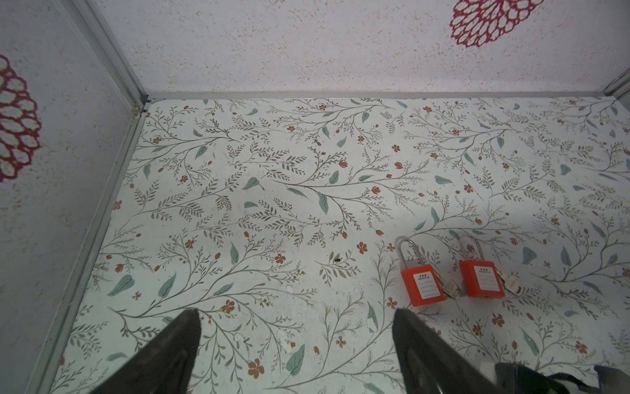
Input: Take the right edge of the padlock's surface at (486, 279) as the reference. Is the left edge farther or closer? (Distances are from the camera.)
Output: Closer.
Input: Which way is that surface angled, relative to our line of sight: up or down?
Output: Up.
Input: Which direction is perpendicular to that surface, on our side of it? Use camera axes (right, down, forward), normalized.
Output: (0.10, -0.49, -0.87)
